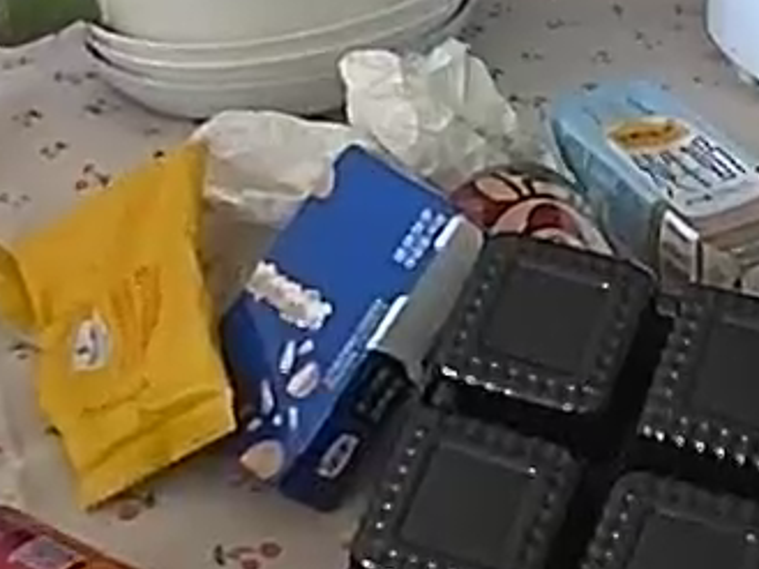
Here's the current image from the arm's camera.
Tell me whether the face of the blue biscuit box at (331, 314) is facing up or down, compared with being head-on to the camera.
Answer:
up
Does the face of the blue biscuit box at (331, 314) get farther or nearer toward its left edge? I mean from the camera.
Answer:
farther
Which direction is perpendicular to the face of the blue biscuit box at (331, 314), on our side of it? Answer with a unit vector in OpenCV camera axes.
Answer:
x=-0.59, y=-0.41, z=-0.70
